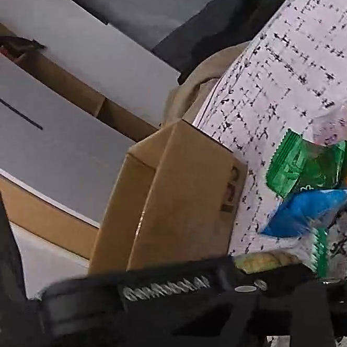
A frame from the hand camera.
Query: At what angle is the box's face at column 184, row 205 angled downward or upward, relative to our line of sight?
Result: up by 8°
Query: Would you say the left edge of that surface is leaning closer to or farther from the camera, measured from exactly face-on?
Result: closer
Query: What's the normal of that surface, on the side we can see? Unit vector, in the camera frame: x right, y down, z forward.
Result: [0.42, -0.18, -0.89]
